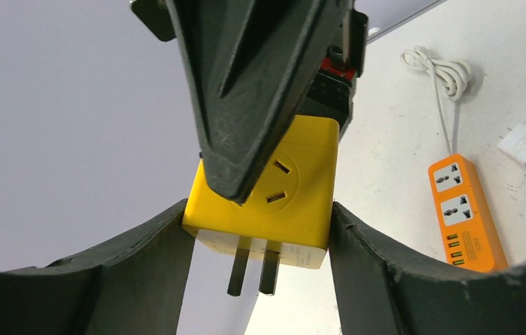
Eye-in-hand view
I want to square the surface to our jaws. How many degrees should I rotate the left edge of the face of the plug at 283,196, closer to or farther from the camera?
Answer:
Turn it closer to the camera by 3 degrees.
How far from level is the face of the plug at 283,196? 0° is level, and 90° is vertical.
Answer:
55 degrees.
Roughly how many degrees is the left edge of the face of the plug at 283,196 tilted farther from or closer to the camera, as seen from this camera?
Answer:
Farther from the camera by 1 degree.
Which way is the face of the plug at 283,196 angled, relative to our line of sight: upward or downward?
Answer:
Upward.
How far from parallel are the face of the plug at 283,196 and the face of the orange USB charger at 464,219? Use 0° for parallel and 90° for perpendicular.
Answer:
55 degrees.
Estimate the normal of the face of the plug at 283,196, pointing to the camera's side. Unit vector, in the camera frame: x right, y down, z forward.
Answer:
[-0.08, -0.39, -0.92]
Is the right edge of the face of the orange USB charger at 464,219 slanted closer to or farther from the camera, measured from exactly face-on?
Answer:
Closer to the camera.
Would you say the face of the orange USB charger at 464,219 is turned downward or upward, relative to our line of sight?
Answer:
Upward.
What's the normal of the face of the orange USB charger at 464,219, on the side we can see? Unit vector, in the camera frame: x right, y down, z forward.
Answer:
[-0.83, -0.43, -0.37]
